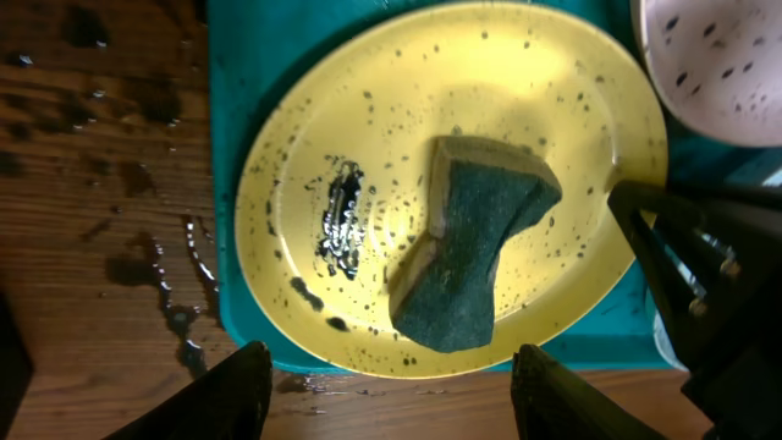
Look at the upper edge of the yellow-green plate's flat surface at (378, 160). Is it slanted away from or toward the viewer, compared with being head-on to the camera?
toward

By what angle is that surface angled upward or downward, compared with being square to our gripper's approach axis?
down by 8°

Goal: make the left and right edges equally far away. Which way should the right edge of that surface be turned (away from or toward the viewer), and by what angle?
turn it toward the viewer by 7°

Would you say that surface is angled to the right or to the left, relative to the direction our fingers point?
right

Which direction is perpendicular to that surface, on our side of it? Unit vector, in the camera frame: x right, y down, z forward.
x=0.14, y=0.55, z=-0.82

